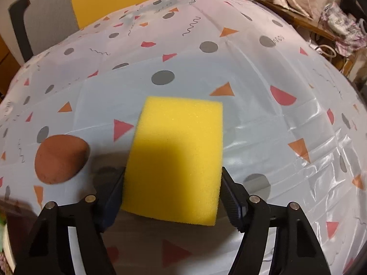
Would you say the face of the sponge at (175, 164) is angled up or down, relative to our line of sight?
Up.
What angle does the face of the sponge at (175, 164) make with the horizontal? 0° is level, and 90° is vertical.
8 deg.
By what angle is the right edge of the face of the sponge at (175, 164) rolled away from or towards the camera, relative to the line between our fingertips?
3 deg towards the camera.
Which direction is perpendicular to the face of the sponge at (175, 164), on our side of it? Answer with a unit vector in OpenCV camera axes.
x=0.02, y=-0.33, z=-0.94
